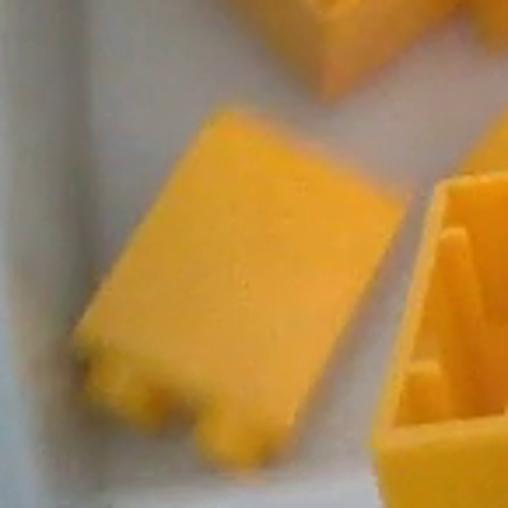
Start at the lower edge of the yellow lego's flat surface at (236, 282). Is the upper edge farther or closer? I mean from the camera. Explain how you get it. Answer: Normal (right, down, forward): [-0.01, -0.25, -0.97]
Result: Farther
